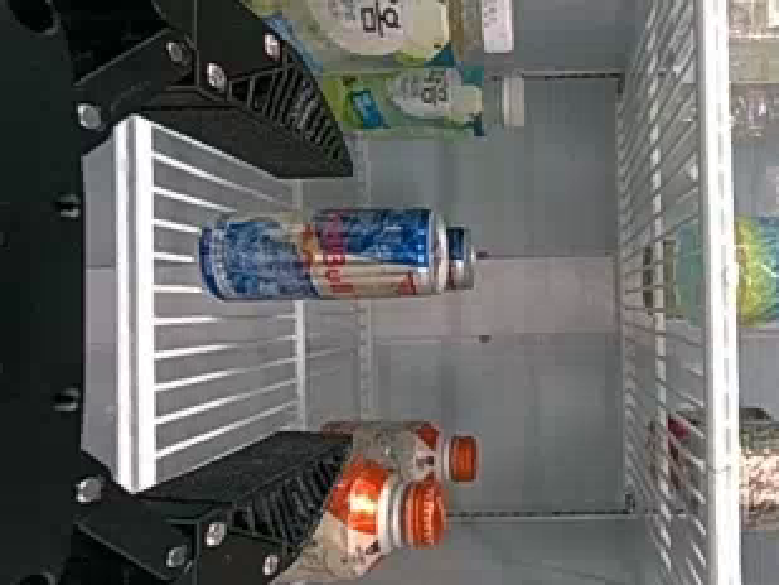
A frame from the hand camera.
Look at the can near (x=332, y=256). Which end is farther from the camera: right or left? the left end
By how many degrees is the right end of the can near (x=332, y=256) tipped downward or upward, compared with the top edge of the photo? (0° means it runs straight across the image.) upward by 1°
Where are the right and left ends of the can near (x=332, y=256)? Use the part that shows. (x=446, y=253) and (x=201, y=259)
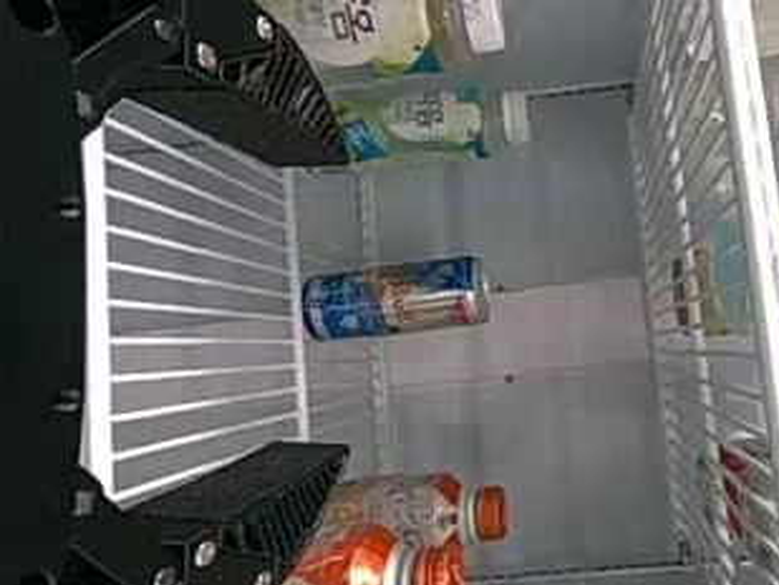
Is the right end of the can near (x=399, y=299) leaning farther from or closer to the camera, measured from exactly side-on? closer to the camera
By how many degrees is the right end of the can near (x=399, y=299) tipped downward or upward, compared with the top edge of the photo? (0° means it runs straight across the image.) upward by 9°
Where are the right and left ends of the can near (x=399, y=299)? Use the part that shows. (x=487, y=285) and (x=304, y=315)
